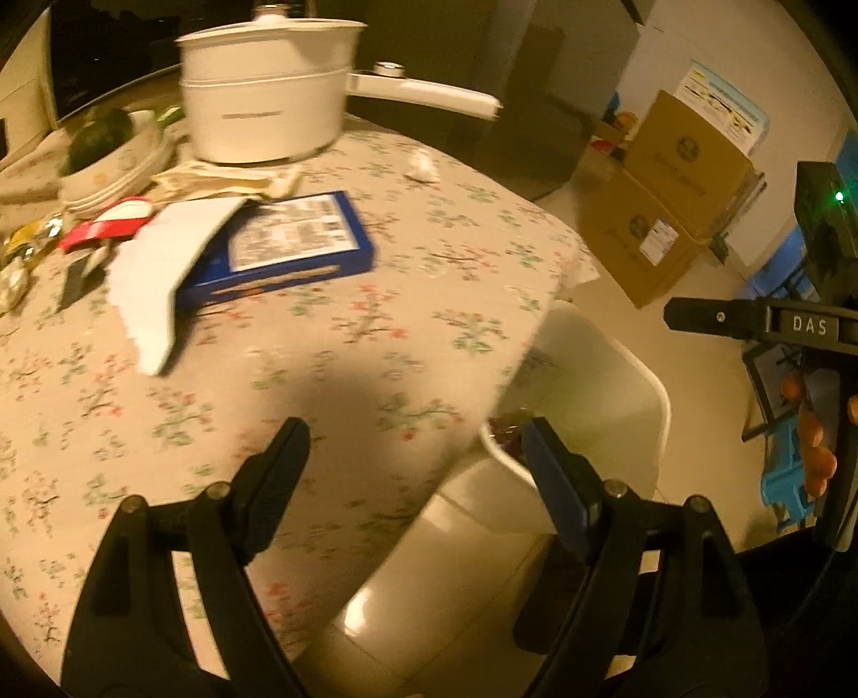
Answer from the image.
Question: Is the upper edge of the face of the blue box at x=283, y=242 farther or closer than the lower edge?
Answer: farther

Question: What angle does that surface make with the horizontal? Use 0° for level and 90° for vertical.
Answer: 2 degrees

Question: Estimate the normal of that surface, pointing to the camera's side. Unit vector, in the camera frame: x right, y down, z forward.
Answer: x=0.27, y=-0.51, z=-0.82

